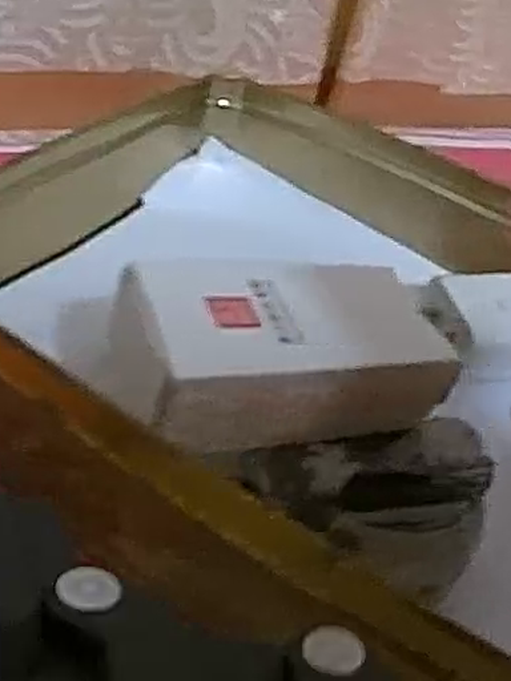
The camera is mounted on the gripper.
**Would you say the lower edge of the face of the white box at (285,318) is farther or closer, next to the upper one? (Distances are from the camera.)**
Closer

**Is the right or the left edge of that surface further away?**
Right

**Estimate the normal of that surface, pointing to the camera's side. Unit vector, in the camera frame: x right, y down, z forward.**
[0.28, -0.76, -0.59]

